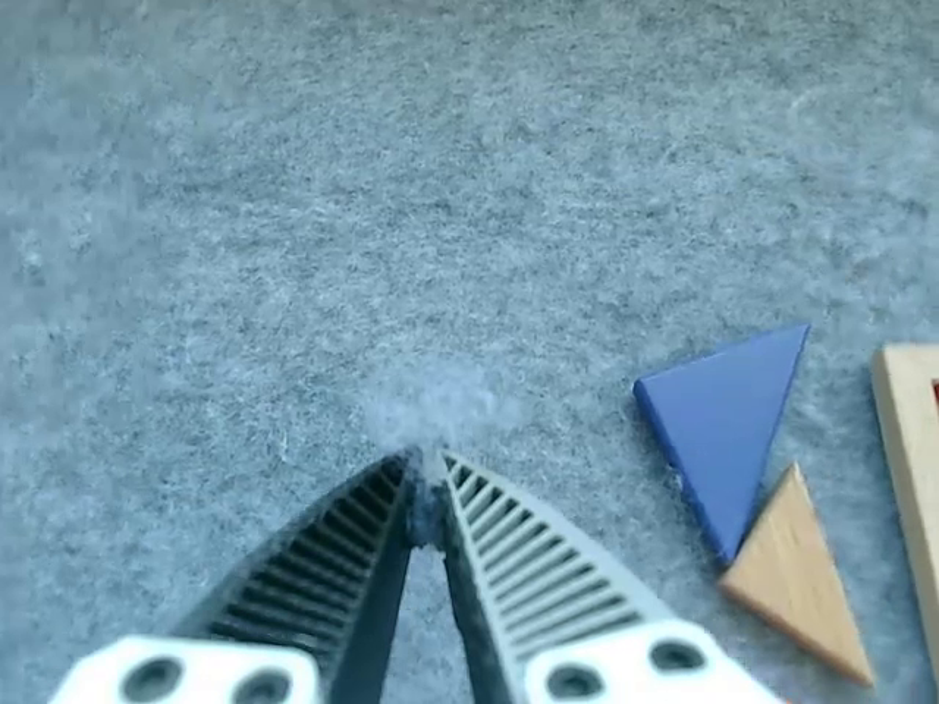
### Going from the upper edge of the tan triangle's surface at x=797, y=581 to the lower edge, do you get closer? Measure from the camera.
yes

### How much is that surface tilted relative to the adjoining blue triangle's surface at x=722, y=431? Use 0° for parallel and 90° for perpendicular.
3 degrees

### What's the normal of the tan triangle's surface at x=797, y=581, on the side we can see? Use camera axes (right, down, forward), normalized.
(-0.08, -0.43, -0.90)

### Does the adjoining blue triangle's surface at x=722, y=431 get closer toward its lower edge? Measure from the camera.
yes

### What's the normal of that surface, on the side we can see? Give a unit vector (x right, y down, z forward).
(-0.03, -0.41, -0.91)

